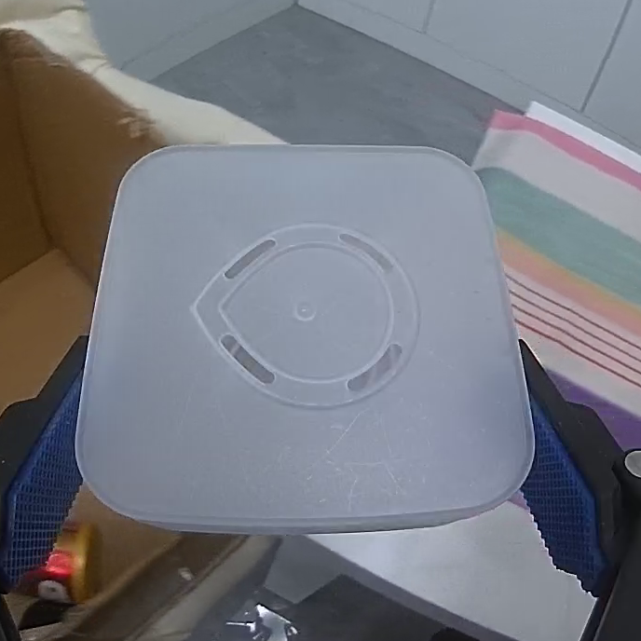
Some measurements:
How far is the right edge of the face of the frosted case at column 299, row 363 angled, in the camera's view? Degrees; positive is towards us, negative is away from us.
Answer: -1
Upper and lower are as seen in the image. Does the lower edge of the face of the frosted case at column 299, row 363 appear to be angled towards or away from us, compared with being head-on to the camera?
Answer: towards
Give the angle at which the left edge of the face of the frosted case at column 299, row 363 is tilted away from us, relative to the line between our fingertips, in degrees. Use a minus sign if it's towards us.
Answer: 0
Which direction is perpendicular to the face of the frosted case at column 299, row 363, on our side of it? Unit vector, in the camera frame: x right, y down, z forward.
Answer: (0.05, -0.37, -0.93)
